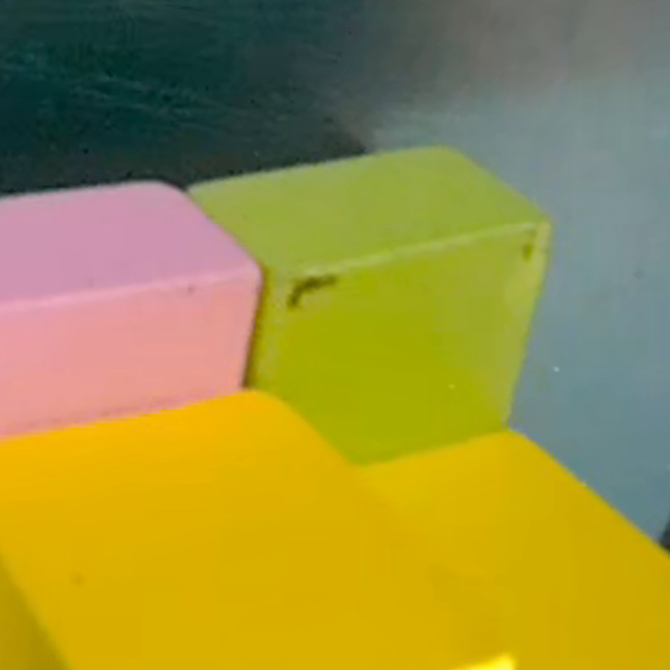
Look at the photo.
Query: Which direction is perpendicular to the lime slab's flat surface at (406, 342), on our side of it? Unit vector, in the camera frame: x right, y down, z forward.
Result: (0.62, 0.39, -0.68)
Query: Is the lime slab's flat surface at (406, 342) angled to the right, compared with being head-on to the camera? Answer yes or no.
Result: yes
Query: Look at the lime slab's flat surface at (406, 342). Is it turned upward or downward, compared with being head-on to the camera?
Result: downward
